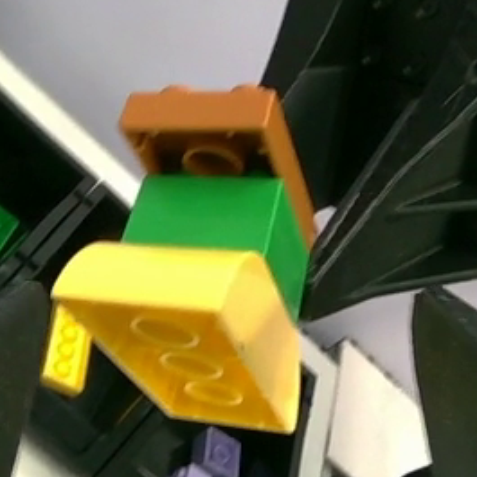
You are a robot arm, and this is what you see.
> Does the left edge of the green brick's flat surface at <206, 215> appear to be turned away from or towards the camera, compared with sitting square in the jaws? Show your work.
Normal (right, down, forward): x=-0.27, y=-0.49, z=-0.83
Line between the fingertips: x=1.00, y=0.00, z=-0.02
Result: Away.
